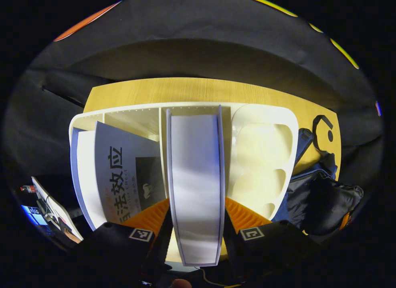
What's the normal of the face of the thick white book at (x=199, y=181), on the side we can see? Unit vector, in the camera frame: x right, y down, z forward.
x=0.00, y=-0.11, z=-0.99
